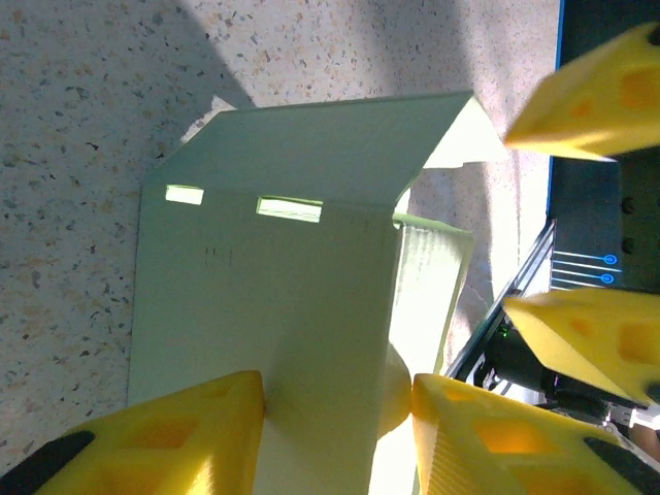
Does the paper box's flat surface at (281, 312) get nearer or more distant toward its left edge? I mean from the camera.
More distant

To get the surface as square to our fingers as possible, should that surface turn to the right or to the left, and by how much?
Turn it 40° right

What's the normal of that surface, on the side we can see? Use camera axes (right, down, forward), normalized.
[-0.62, 0.05, -0.78]

